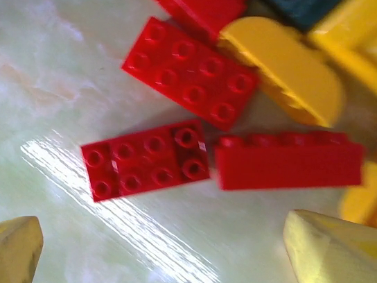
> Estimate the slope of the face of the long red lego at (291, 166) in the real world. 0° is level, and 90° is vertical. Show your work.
Normal (right, down, forward): [0.01, 0.12, -0.99]
Up: [0.02, 0.11, -0.99]
Result: 1°
